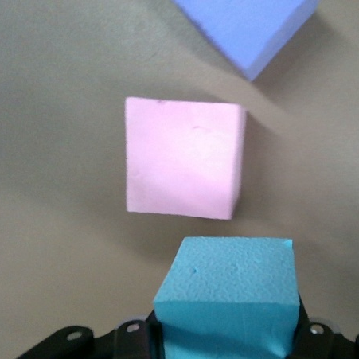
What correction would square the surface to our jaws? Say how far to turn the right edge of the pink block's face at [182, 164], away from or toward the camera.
turn it away from the camera by 2°
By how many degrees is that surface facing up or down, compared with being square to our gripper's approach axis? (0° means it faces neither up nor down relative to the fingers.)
down by 9°
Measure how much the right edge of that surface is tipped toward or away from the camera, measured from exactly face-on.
toward by 15°
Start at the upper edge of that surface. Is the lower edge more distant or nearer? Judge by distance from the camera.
more distant
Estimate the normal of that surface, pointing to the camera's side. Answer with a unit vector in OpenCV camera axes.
[-0.26, 0.19, -0.95]
